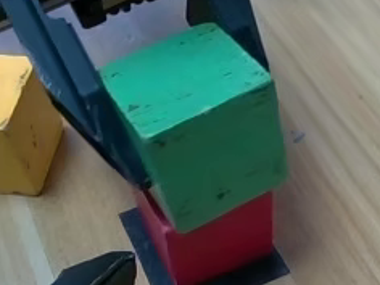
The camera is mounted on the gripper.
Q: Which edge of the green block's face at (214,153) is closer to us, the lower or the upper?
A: upper
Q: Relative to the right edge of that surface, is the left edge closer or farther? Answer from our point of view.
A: closer
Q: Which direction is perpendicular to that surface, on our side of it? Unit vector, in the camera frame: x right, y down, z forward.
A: [0.41, 0.55, -0.73]
